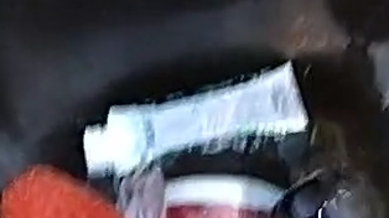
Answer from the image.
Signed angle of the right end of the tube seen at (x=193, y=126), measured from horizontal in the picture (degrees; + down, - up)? -14
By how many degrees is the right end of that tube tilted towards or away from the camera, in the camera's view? 2 deg towards
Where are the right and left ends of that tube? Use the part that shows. (x=303, y=97) and (x=82, y=152)
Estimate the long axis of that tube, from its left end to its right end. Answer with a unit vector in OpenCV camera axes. [0.97, -0.25, -0.02]
